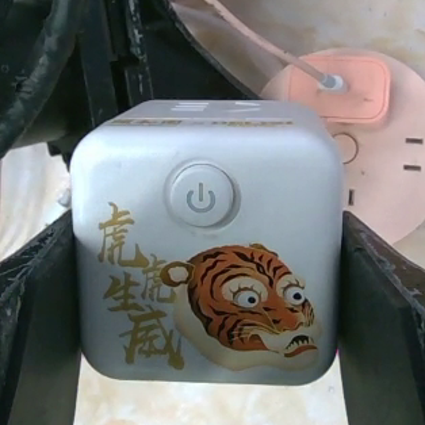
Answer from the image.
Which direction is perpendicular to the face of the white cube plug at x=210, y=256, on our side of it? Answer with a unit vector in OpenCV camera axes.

(-0.11, 0.25, -0.96)

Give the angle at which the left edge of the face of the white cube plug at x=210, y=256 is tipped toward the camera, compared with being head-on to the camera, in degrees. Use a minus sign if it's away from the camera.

-7

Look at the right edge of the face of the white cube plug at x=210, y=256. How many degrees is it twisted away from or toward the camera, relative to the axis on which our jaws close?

5° toward

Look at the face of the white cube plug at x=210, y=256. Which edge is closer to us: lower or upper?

upper

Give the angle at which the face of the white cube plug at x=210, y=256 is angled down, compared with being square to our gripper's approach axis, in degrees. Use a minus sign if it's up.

-42

